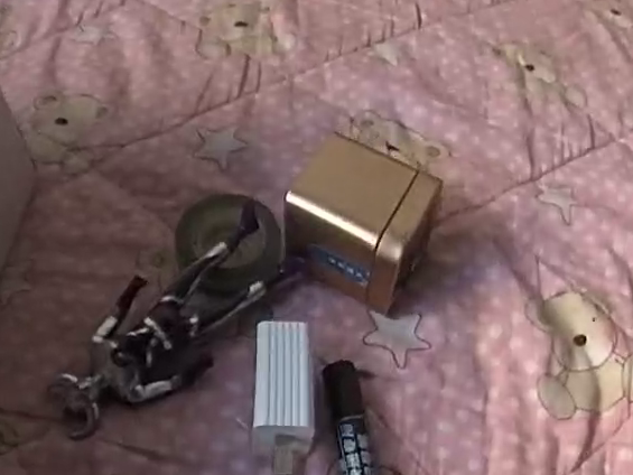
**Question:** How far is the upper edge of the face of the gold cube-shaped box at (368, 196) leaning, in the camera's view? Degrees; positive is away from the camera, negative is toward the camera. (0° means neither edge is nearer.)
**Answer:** 39

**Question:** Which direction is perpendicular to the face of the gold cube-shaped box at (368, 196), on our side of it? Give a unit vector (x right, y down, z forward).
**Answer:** [0.02, -0.58, -0.81]

